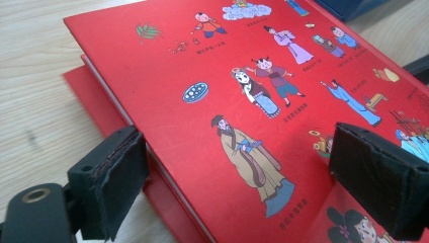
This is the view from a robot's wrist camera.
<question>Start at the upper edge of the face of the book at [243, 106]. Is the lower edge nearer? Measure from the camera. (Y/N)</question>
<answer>Y</answer>
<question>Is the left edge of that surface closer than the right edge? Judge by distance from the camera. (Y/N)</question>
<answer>Y</answer>
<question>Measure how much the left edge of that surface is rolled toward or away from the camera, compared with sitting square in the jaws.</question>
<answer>12° toward</answer>
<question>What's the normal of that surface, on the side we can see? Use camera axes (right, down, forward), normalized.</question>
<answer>x=0.21, y=-0.51, z=-0.83</answer>
